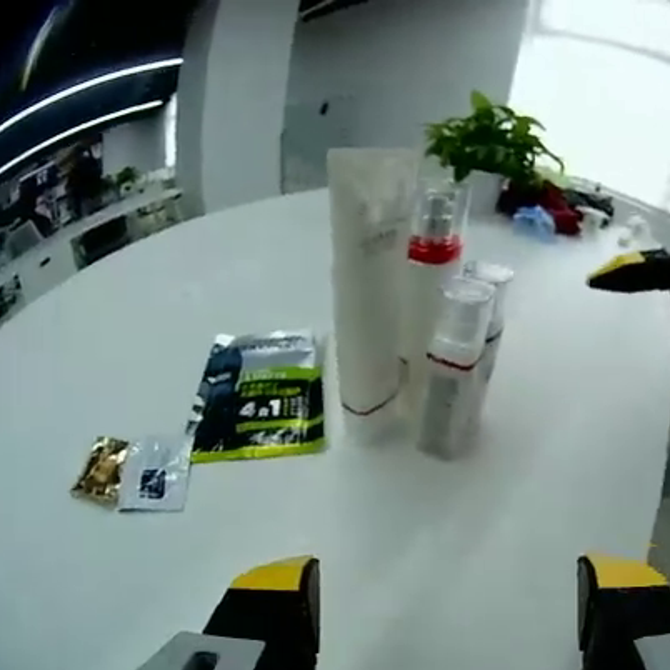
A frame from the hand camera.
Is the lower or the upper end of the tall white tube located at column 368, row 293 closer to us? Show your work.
Ends: upper column 374, row 148; lower column 371, row 440
Axis, lower to upper (right, down, forward): x=-0.07, y=-0.86, z=-0.51
Result: Upper.

